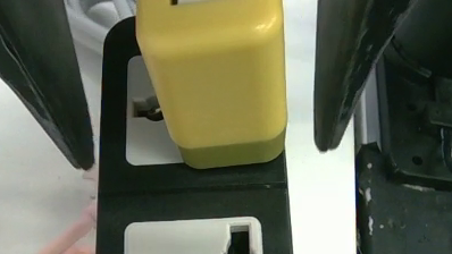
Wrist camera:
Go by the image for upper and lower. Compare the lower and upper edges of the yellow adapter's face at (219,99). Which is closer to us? Upper
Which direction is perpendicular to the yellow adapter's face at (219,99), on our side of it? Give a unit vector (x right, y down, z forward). x=0.04, y=0.83, z=-0.56
